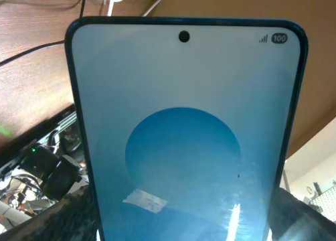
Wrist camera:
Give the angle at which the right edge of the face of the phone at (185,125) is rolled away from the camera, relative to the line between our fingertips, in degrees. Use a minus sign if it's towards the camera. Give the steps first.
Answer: Normal (right, down, forward): (-0.10, 0.37, -0.92)
Line between the fingertips: (1.00, 0.01, -0.10)
Result: 0
